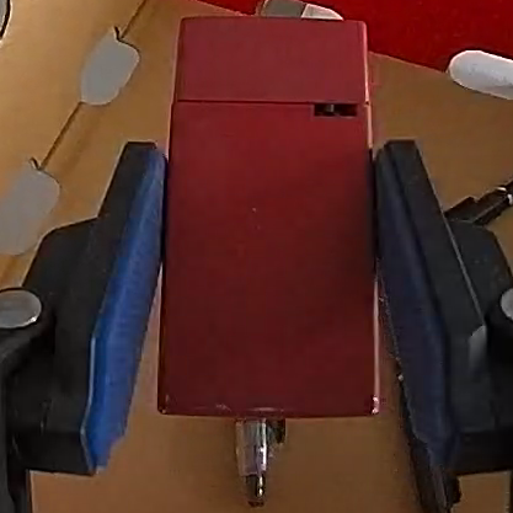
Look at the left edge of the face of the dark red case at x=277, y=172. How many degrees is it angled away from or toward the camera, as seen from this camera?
2 deg toward
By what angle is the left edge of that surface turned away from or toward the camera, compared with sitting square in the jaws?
0 deg
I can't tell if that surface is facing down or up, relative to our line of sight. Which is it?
up
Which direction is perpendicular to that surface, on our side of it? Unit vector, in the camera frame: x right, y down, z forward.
(0.00, -0.19, -0.98)
